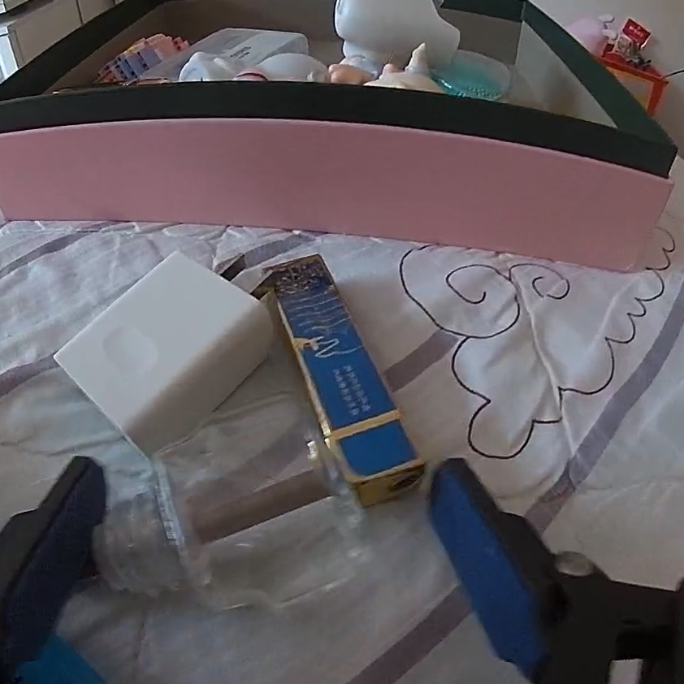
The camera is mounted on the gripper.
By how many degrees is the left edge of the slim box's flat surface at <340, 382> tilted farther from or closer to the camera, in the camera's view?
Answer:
closer by 5 degrees
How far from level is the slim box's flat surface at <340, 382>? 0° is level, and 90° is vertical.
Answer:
2 degrees
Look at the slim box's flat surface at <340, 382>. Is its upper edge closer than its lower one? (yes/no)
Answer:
no
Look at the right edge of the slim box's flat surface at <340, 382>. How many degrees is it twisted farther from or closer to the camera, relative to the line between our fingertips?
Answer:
closer by 3 degrees
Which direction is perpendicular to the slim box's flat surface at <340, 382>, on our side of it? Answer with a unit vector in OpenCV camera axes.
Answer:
x=0.06, y=-0.66, z=-0.75
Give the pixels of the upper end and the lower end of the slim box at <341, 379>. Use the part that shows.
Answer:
<291, 259> and <389, 500>
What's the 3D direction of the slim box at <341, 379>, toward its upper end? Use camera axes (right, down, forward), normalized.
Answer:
x=-0.32, y=-0.72, z=0.61
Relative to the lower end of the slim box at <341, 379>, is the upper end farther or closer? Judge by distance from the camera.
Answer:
farther
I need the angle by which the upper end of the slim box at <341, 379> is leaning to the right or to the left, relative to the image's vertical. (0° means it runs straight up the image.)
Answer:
left by 22 degrees
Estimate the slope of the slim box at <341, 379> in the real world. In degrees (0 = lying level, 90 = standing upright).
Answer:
2 degrees
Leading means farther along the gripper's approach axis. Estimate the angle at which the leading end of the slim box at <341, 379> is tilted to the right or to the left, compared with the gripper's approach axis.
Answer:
left by 15 degrees
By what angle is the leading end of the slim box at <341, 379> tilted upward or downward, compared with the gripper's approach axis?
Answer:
up by 32 degrees
